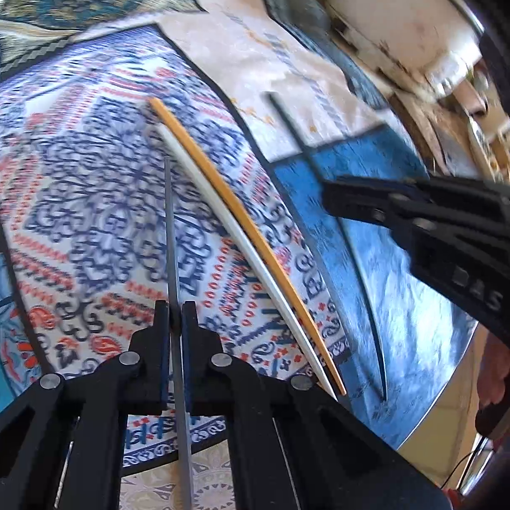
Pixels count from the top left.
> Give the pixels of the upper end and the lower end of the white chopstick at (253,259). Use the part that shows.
(157,124) and (333,400)
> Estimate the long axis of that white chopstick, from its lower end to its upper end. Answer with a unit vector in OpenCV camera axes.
[-0.55, -0.84, -0.05]
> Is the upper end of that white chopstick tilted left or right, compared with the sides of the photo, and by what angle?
left by 33 degrees
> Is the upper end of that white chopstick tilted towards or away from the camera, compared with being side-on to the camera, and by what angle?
towards the camera by 5 degrees
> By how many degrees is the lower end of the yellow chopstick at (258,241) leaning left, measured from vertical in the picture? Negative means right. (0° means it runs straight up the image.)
-33
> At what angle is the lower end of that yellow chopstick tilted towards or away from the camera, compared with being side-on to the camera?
away from the camera by 3 degrees
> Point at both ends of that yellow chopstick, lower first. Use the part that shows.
(345,395) and (150,98)
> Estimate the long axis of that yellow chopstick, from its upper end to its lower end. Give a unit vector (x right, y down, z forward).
[0.55, 0.83, 0.07]
